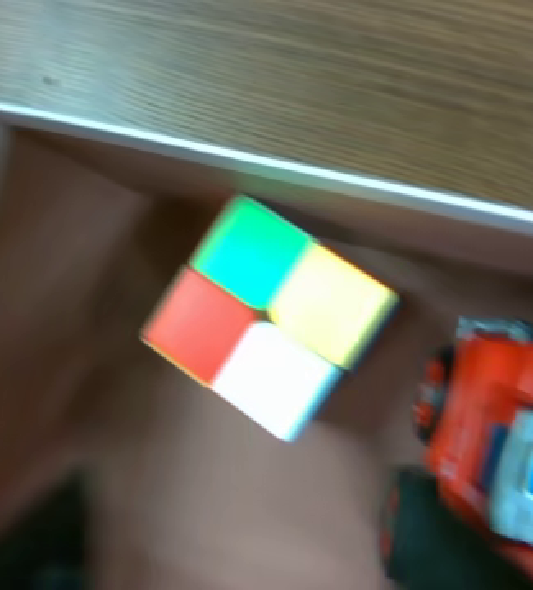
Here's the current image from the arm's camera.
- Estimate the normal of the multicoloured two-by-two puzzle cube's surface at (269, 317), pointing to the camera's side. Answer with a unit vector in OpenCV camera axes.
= [-0.14, -0.02, -0.99]
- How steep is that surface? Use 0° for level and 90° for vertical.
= 1°
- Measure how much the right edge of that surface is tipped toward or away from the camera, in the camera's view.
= Toward by 8°
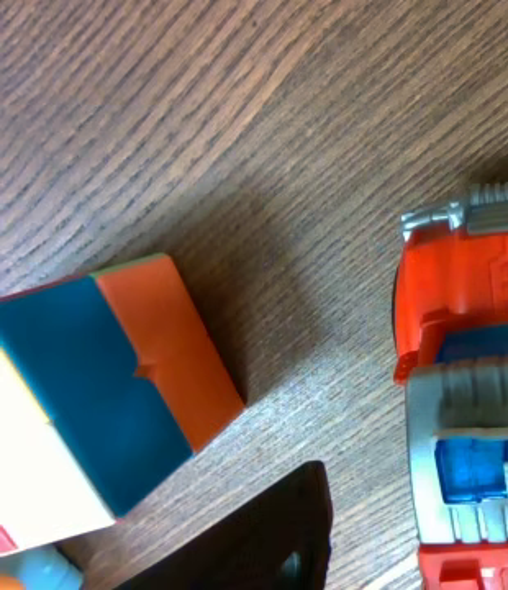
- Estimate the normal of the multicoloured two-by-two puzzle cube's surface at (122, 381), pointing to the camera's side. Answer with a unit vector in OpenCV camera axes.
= [0.78, -0.27, -0.56]
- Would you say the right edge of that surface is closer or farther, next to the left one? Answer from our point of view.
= Farther
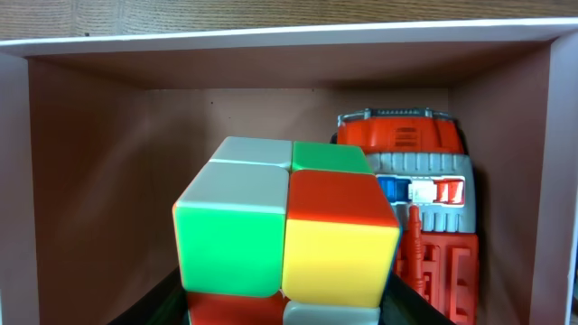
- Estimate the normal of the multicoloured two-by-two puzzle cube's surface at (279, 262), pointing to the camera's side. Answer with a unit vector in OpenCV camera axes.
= [-0.05, 0.38, -0.92]
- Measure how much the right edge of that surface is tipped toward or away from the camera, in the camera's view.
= Toward by 6°
